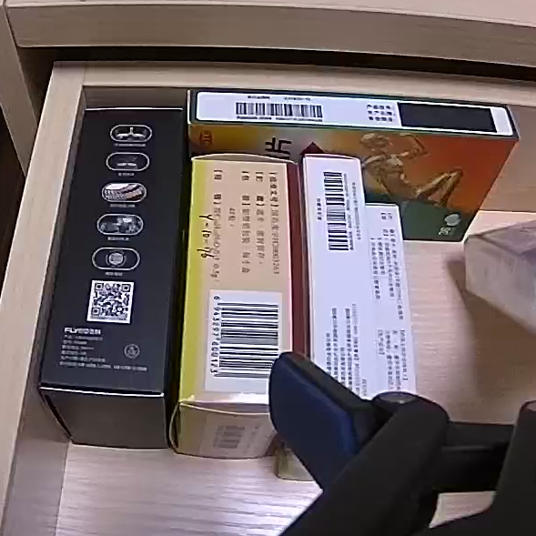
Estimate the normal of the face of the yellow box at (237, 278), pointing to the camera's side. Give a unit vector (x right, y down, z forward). x=0.11, y=-0.49, z=-0.87
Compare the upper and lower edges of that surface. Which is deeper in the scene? upper
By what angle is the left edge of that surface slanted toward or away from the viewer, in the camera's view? toward by 5 degrees
